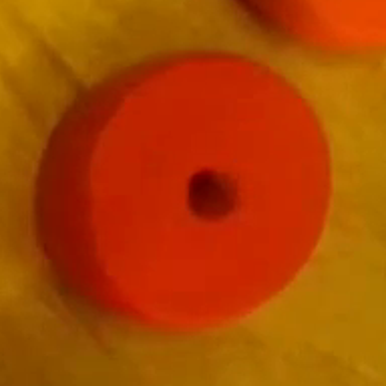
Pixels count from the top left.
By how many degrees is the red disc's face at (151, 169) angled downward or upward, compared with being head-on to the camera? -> 1° upward.
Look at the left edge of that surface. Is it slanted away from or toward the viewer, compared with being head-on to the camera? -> Toward the viewer.
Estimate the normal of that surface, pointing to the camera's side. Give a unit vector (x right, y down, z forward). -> [0.60, -0.01, -0.80]
